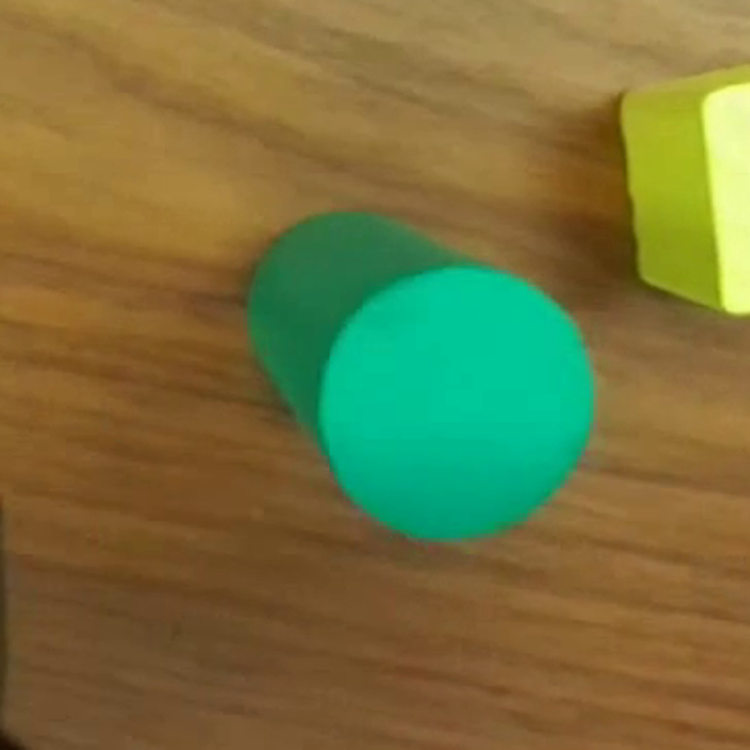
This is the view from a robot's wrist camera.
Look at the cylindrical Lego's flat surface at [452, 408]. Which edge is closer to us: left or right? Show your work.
Normal (right, down, forward): [0.15, 0.27, -0.95]
Result: left
